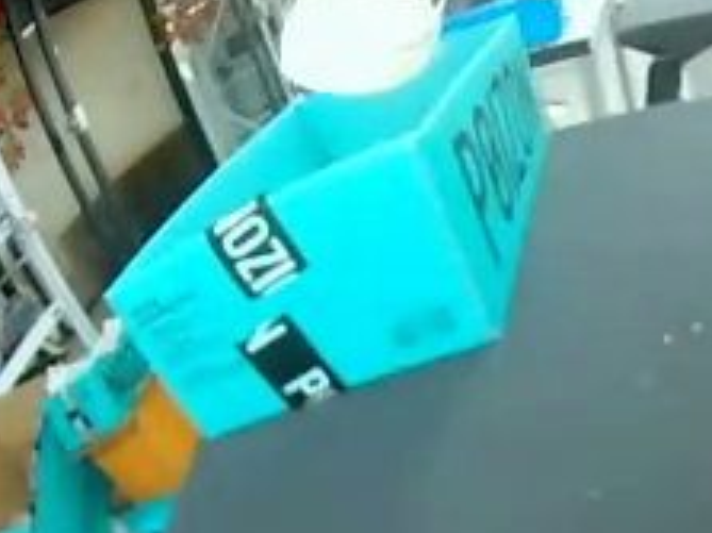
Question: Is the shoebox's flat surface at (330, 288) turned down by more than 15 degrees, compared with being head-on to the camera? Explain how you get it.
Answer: Normal (right, down, forward): [-0.26, 0.50, -0.82]
Result: yes

